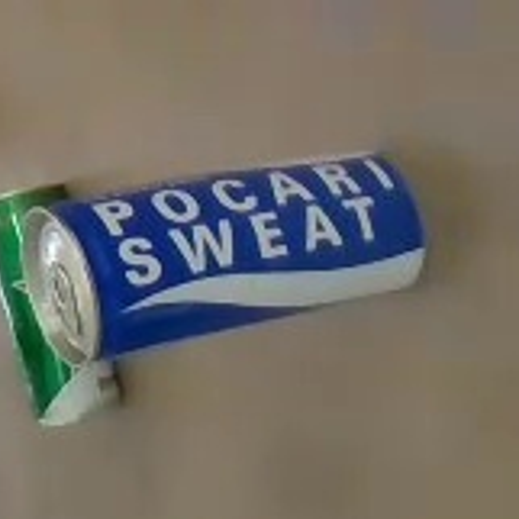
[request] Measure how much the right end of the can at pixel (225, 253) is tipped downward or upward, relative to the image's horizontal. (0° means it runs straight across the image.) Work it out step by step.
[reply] Ends: right (417, 208); left (34, 306)
Result: Up by 14°.
